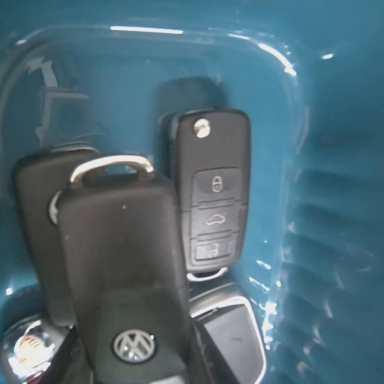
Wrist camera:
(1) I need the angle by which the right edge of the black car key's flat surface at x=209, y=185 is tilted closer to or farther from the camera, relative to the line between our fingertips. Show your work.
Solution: Normal (right, down, forward): [0.32, 0.30, -0.90]
Line between the fingertips: [0.98, -0.01, 0.18]
Result: farther from the camera by 8 deg
